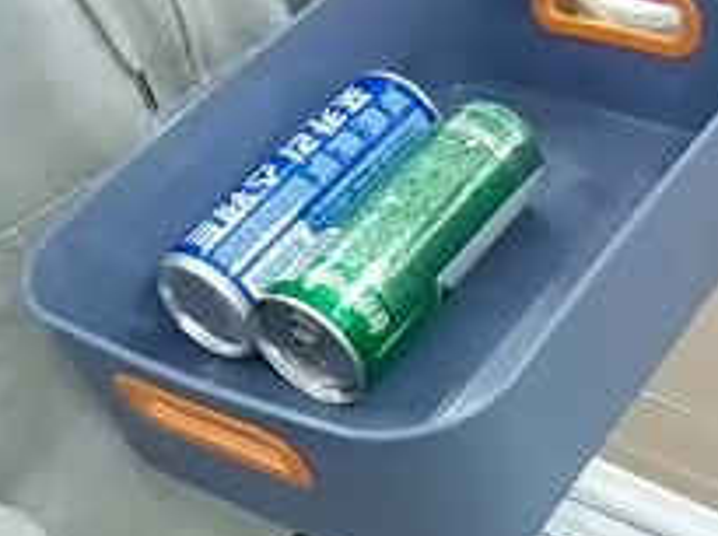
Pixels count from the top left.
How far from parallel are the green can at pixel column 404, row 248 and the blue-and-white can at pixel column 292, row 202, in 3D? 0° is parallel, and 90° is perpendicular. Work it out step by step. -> Ends: upper column 524, row 121; lower column 288, row 380
Axis, lower to upper (right, down, forward): [0.57, -0.64, 0.51]
Other ends: upper column 413, row 84; lower column 175, row 324
Other axis, lower to upper: [0.56, -0.63, 0.55]
Result: 2 degrees.
